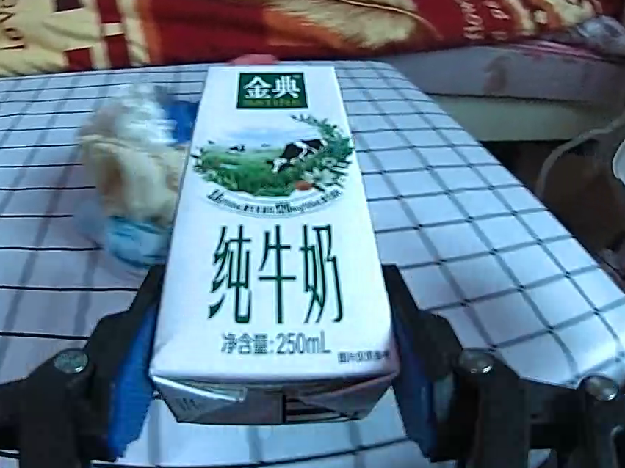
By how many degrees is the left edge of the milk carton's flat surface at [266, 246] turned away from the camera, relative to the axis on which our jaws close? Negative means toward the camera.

0

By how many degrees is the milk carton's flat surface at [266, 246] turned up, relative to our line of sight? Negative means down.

39

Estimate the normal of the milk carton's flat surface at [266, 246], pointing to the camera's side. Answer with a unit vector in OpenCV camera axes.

(0.08, -0.64, -0.76)

